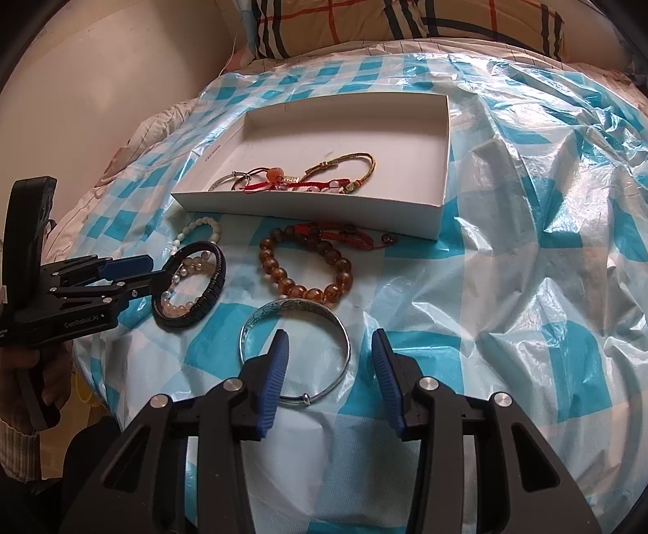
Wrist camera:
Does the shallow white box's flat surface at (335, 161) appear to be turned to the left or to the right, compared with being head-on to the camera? to the left
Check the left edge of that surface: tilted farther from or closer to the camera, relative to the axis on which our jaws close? farther from the camera
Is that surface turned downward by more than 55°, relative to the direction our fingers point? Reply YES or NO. NO
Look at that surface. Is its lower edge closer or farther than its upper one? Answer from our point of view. closer
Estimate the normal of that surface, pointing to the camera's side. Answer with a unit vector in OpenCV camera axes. [-0.28, -0.48, -0.83]
